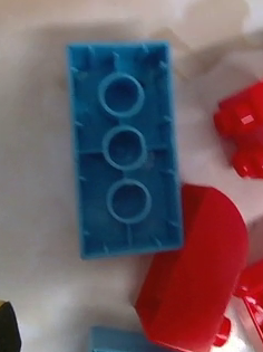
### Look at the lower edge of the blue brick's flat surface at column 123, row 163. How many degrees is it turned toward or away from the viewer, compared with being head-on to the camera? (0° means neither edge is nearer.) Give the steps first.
Normal (right, down, forward): x=0.02, y=-0.02, z=-1.00
Result: Toward by 3 degrees.

